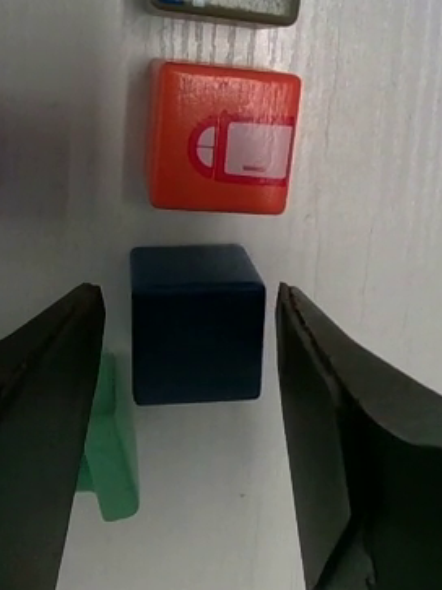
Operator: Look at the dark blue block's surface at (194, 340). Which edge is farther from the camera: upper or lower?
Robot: Lower
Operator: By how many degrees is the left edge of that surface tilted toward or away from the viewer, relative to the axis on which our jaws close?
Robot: Toward by 8 degrees
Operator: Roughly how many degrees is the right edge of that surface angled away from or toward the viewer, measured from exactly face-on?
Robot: Away by 7 degrees
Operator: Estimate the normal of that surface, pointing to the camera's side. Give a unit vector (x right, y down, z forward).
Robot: (0.15, 0.37, -0.92)
